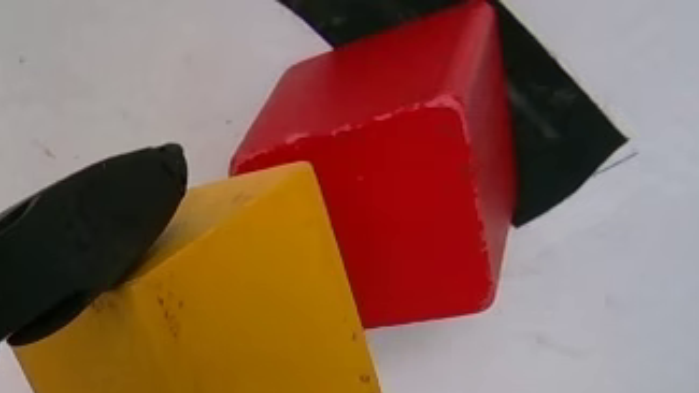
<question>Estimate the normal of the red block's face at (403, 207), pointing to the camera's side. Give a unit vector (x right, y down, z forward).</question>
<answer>[-0.18, 0.46, -0.87]</answer>
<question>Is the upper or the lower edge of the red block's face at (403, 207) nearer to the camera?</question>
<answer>the upper edge</answer>
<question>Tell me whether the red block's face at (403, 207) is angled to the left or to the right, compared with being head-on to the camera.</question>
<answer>to the left</answer>
